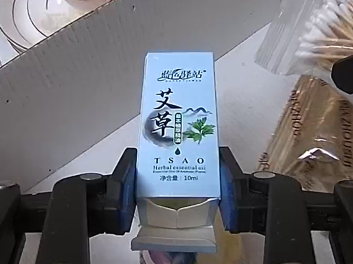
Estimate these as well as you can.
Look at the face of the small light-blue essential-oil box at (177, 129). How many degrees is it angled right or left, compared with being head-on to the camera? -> left by 3 degrees
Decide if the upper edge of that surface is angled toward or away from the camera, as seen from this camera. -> away
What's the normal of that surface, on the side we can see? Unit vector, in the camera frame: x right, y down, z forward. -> [-0.05, -0.55, -0.83]
